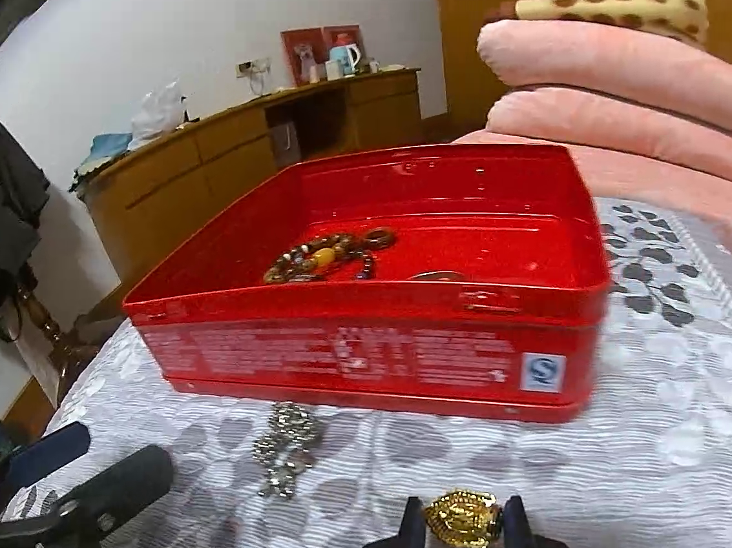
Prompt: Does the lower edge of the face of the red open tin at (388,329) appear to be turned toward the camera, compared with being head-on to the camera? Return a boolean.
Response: False

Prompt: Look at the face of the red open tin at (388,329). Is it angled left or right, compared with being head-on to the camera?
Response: Left.

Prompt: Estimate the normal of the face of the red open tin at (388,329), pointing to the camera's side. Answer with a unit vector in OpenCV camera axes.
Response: x=-0.33, y=0.51, z=-0.80

